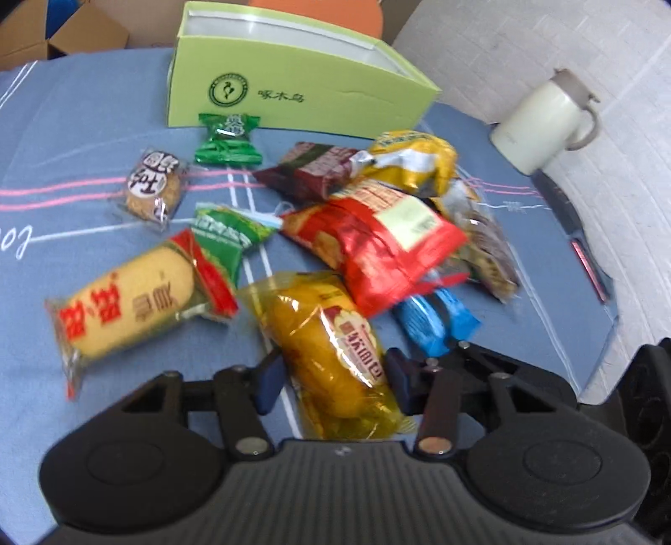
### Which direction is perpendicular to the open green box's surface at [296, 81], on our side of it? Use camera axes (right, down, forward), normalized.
[0.36, 0.85, -0.39]

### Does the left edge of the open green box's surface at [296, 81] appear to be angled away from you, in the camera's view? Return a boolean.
false

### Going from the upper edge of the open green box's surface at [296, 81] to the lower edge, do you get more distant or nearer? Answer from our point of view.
more distant

